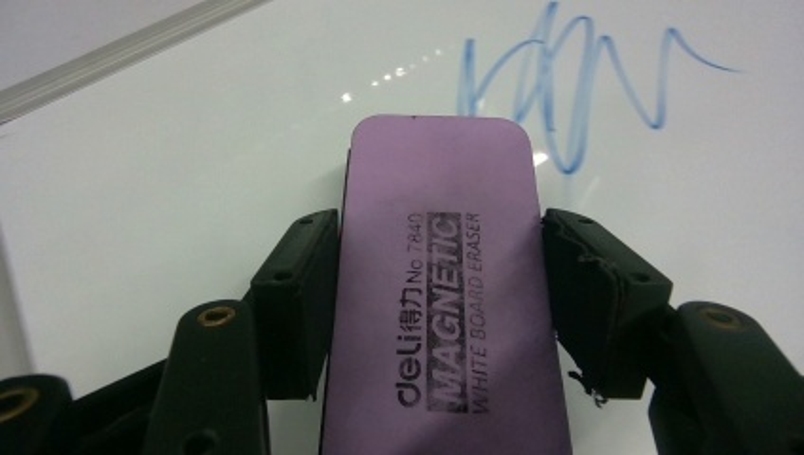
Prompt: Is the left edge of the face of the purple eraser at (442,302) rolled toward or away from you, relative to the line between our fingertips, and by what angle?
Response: 0 degrees

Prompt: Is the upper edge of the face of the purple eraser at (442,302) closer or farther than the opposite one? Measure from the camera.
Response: Farther

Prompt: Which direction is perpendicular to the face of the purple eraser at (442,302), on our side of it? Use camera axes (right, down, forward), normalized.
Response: (0.00, -0.44, -0.90)

